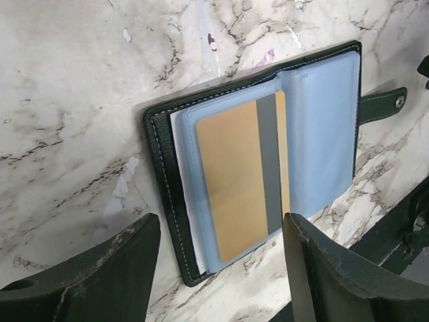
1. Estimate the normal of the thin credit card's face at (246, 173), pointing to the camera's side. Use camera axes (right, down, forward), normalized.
x=0.56, y=0.27, z=-0.78
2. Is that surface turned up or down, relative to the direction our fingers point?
Up
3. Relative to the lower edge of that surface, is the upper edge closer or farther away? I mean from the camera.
Closer
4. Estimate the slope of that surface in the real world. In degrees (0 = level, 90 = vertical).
2°
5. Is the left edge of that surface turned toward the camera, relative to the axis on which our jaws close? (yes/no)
Yes
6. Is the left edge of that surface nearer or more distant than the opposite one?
Nearer
